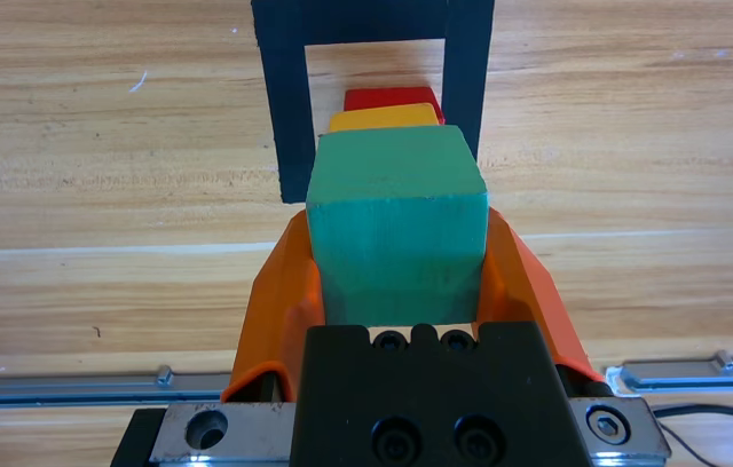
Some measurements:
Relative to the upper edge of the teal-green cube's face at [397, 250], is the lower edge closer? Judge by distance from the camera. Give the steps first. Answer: Normal (right, down, forward): [-0.01, 0.54, -0.84]
Result: No.
